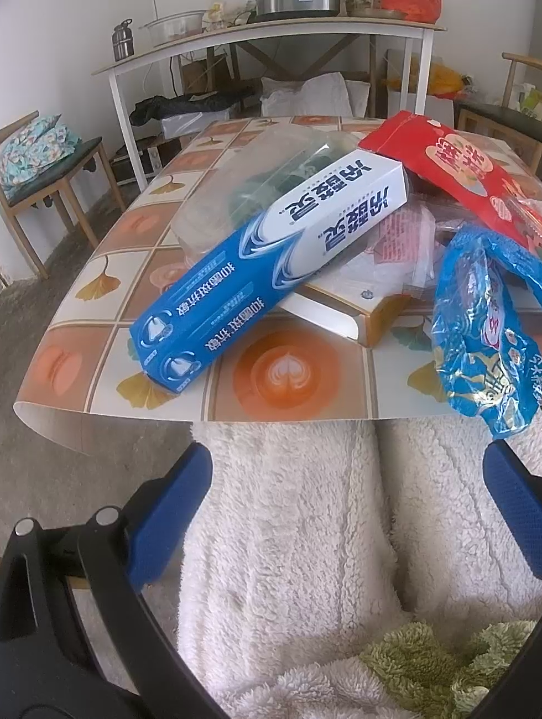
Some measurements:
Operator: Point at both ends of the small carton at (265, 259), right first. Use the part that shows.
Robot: (399, 162) and (144, 372)
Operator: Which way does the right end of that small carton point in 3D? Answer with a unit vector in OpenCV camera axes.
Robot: [0.74, -0.67, -0.03]
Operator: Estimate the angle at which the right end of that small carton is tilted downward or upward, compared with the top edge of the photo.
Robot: 39° up
